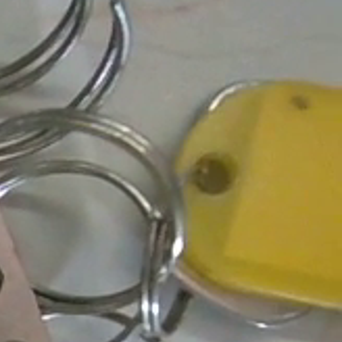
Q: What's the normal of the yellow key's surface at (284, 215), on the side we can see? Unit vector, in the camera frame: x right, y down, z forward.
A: (0.39, -0.14, -0.91)
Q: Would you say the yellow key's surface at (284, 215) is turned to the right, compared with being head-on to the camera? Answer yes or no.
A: Yes.
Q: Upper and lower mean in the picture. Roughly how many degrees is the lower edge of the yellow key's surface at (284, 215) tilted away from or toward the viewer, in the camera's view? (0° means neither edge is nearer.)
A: Toward by 6 degrees.
